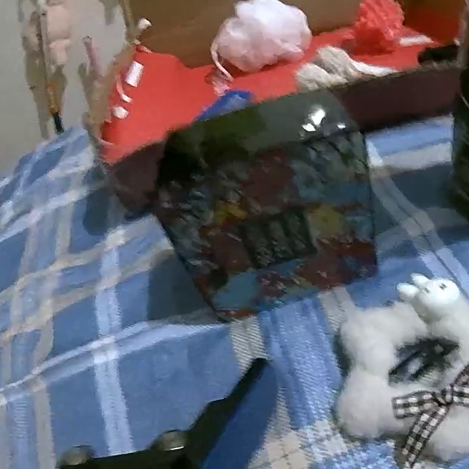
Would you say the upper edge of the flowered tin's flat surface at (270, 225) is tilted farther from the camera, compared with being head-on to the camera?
no
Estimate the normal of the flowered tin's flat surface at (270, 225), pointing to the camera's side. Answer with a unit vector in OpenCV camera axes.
[0.09, 0.62, -0.78]
